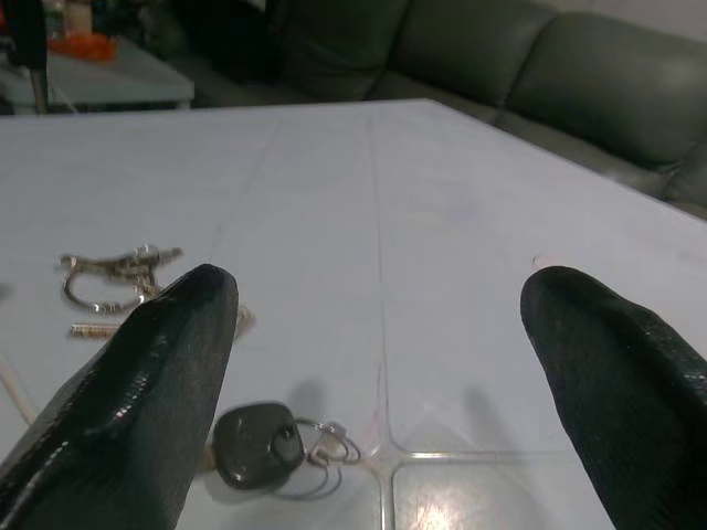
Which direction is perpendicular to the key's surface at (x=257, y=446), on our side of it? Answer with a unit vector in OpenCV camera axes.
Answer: [0.27, -0.69, -0.68]
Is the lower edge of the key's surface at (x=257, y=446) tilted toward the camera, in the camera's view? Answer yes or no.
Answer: yes
